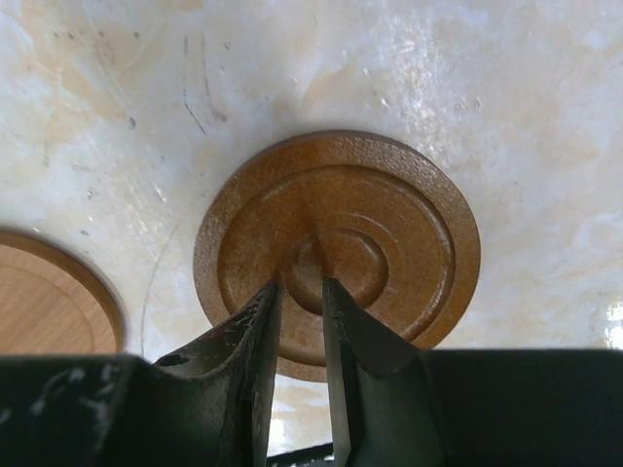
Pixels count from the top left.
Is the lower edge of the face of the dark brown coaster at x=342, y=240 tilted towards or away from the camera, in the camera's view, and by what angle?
26° away from the camera
